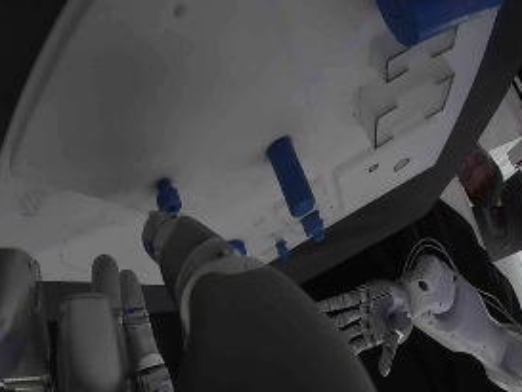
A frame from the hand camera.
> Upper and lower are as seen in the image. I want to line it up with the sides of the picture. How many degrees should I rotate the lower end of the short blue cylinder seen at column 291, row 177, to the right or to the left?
Turn it 22 deg left.
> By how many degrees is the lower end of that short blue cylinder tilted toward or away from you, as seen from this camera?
22 deg toward.
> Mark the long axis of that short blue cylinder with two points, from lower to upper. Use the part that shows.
column 305, row 214 and column 275, row 140
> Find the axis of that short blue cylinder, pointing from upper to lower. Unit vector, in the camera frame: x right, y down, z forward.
(0.38, 0.85, -0.37)
